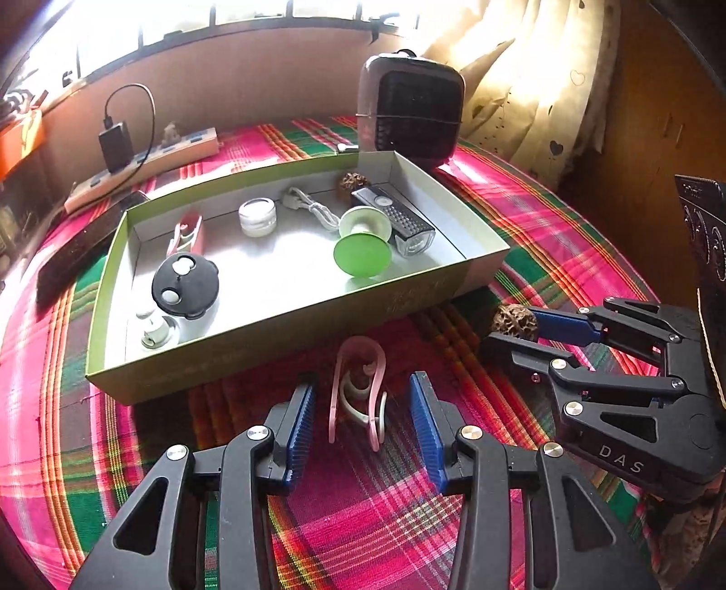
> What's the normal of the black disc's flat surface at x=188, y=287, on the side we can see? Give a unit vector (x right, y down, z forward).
x=0.56, y=-0.55, z=-0.62
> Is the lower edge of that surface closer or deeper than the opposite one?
closer
